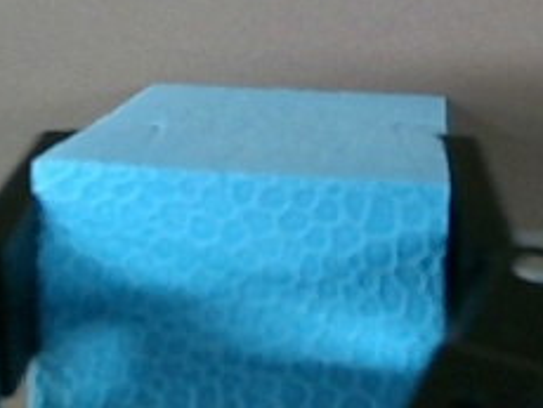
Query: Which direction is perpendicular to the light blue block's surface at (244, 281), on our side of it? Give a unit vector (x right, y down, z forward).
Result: [-0.15, 0.27, -0.95]
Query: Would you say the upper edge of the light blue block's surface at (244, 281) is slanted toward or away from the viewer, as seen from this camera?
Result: Toward the viewer
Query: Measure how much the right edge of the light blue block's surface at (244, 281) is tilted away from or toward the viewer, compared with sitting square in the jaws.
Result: Toward the viewer by 6°
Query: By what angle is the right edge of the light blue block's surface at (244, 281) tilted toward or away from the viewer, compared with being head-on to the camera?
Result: Toward the viewer by 11°
